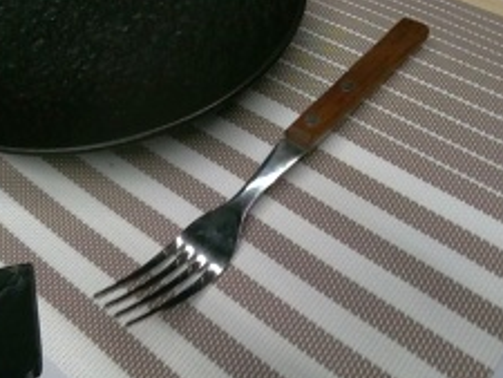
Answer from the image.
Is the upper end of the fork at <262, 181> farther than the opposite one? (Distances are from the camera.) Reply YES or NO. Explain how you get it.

Ends: upper <416, 18>; lower <124, 325>
Axis, lower to upper (right, down, forward): x=0.65, y=-0.68, z=0.35
Result: YES

